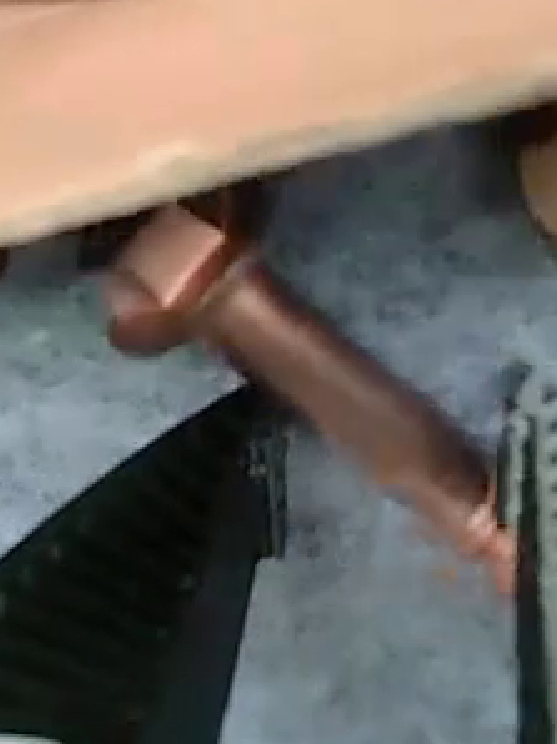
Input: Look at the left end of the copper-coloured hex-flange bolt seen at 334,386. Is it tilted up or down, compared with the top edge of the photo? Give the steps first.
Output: Ends: left 136,233; right 539,547
Result: up
